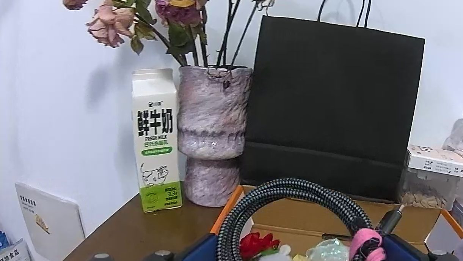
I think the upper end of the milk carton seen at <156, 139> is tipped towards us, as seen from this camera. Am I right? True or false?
True
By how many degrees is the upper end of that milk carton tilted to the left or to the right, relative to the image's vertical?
3° to the left
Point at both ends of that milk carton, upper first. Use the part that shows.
<156, 68> and <163, 209>
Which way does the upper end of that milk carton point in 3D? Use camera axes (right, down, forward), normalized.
(0.02, -0.98, -0.20)
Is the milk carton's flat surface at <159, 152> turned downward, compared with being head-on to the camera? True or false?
True
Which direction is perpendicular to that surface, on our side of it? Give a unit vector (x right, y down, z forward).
(0.35, 0.22, -0.91)
